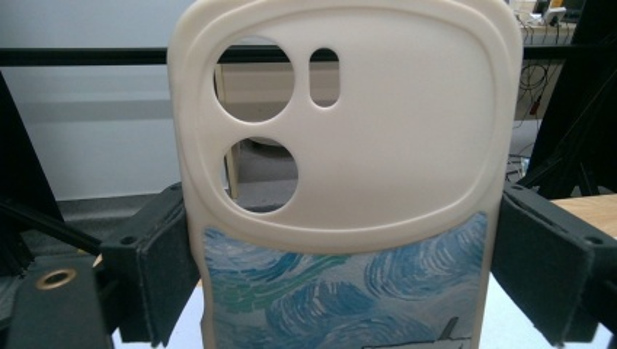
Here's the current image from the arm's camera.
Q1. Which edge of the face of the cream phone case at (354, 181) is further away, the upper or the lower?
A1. the lower edge

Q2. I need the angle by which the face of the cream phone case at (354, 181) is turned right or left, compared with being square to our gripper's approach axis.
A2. right by 2°

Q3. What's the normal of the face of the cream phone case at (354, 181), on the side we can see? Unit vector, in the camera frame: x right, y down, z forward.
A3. [0.04, 0.22, -0.97]

